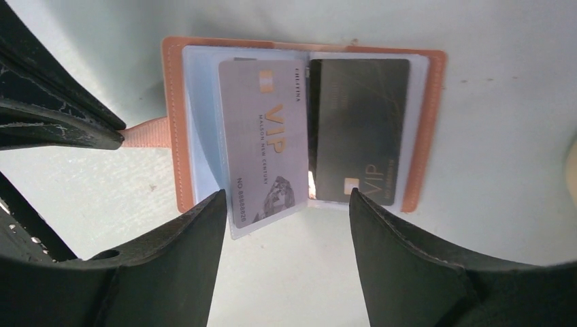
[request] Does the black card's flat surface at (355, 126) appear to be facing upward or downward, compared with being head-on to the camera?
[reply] downward
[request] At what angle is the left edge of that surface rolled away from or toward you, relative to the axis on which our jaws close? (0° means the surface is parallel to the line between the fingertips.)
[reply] 3° away from me
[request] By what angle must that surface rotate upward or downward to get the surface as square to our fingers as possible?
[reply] turn it 33° downward
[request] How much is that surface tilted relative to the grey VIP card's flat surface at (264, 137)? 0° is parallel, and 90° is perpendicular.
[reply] 46°
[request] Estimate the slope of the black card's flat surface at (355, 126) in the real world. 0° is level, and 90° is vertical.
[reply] 2°
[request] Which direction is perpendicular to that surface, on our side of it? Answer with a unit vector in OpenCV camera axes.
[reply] x=-0.05, y=0.31, z=-0.95
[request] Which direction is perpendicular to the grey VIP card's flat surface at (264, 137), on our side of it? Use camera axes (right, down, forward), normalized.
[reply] x=0.68, y=0.16, z=-0.71
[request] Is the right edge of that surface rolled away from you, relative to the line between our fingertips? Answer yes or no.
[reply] yes
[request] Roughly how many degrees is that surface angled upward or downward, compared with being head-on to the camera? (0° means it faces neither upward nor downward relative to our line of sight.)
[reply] 7° downward
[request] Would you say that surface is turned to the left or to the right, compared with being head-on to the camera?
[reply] to the right
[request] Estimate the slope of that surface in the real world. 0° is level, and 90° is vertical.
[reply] 45°
